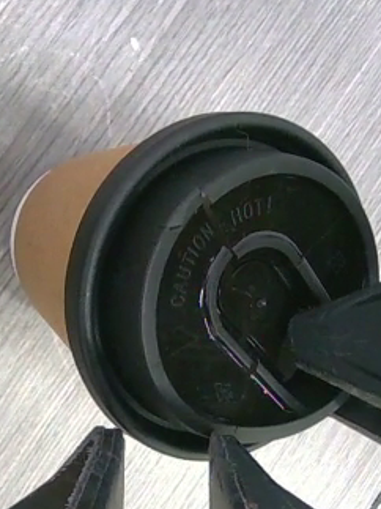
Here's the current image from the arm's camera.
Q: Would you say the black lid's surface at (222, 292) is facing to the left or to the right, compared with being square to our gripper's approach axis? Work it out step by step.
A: Normal (right, down, forward): x=0.48, y=0.11, z=-0.87
Fingers: x=-0.02, y=-0.65, z=0.76
Result: Right
